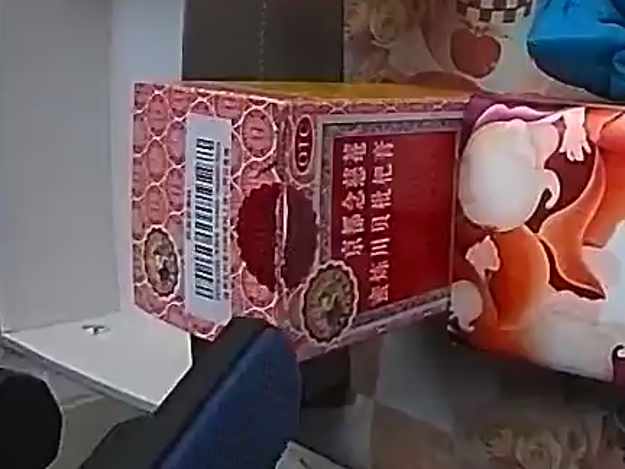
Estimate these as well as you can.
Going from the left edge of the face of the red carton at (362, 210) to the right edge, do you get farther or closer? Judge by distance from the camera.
farther
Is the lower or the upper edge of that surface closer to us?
the upper edge
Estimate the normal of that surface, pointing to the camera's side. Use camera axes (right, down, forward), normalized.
[0.71, 0.17, -0.68]
